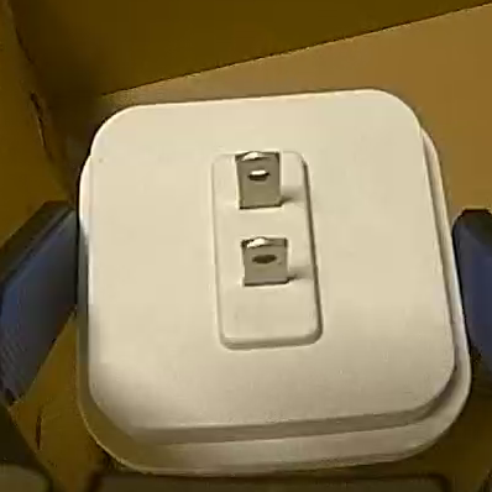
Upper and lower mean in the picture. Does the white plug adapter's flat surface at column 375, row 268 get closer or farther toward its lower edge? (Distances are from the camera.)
Closer
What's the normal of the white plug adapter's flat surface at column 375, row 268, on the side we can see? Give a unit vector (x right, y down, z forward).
x=-0.05, y=-0.36, z=-0.93
